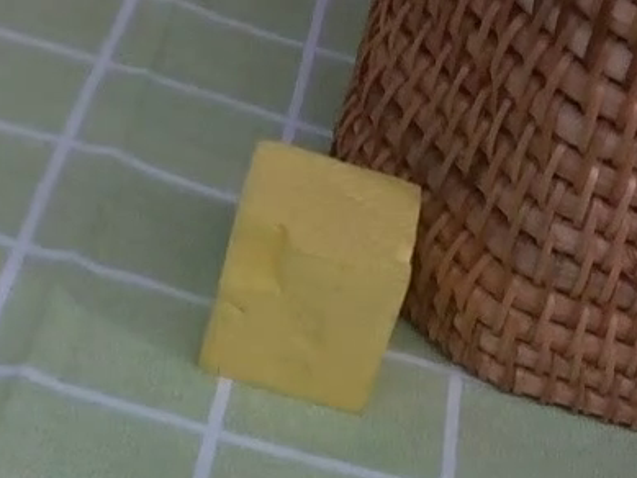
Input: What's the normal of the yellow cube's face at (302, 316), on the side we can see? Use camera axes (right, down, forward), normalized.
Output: (-0.10, 0.53, -0.84)
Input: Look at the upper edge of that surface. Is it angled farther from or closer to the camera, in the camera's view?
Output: Closer
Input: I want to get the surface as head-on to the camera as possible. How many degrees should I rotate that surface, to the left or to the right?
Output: Turn it right by 8 degrees
